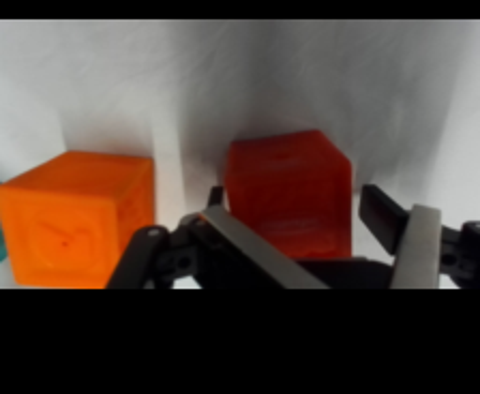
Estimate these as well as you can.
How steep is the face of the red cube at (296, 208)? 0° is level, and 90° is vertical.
2°

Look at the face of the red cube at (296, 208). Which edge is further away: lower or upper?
the lower edge

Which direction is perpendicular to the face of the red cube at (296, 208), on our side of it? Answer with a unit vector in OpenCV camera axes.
[0.00, 0.43, -0.90]

